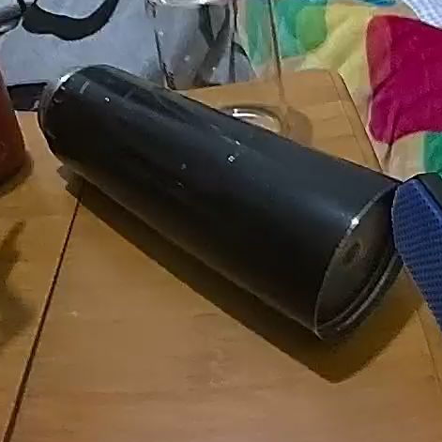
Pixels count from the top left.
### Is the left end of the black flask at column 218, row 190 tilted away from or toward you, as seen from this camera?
away

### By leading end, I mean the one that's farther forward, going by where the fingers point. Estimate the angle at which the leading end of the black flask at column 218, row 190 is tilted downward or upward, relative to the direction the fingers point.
down by 2°

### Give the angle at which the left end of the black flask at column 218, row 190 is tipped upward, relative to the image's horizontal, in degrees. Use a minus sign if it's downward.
30

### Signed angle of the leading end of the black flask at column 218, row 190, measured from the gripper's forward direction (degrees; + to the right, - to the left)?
-35

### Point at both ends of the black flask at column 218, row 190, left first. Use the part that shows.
column 48, row 84 and column 392, row 286

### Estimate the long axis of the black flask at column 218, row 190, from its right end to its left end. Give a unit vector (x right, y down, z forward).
x=-0.67, y=-0.44, z=0.60

